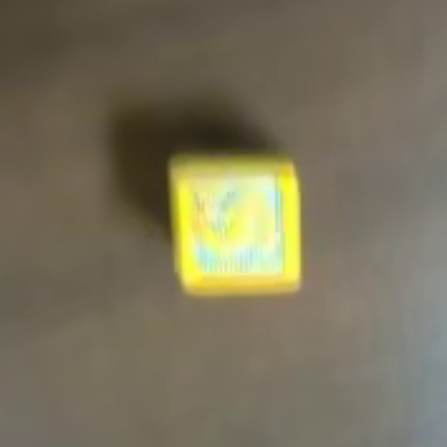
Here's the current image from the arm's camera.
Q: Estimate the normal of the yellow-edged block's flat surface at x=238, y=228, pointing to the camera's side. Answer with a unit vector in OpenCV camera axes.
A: x=-0.03, y=0.25, z=-0.97
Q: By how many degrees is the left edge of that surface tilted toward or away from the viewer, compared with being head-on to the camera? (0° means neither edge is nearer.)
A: 1 degree away
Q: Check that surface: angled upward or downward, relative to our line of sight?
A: down
